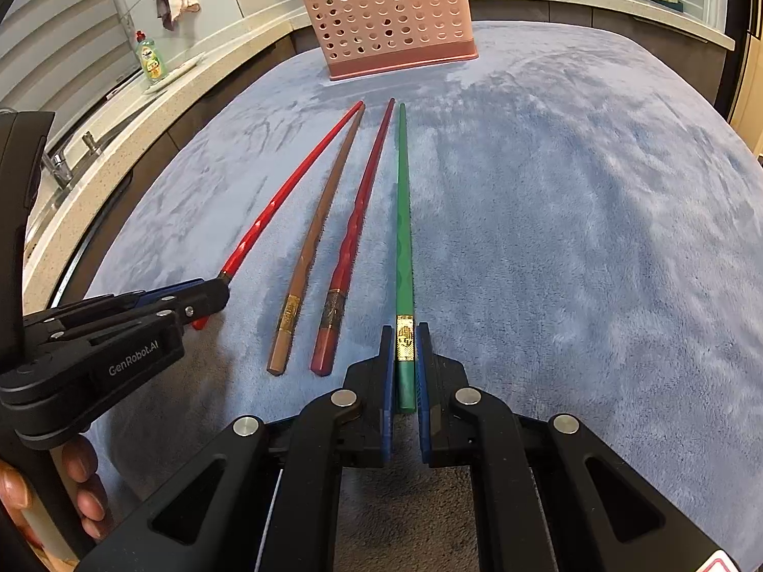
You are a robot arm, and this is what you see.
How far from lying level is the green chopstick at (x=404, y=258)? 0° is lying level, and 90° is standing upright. 2 degrees
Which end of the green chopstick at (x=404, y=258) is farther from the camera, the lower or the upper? Upper
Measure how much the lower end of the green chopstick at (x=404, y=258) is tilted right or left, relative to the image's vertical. 1 degree right
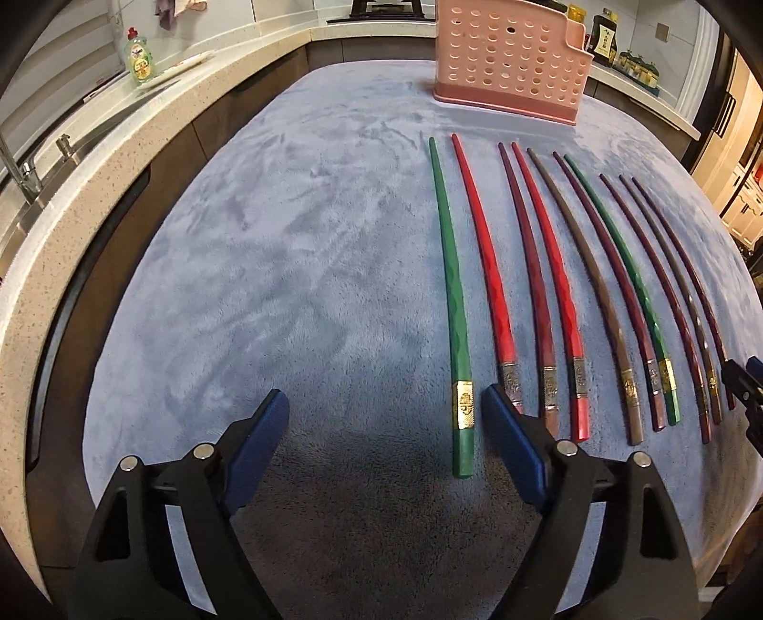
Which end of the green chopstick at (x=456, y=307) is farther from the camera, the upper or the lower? Upper
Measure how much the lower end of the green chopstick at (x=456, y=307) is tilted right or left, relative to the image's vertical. 6 degrees right
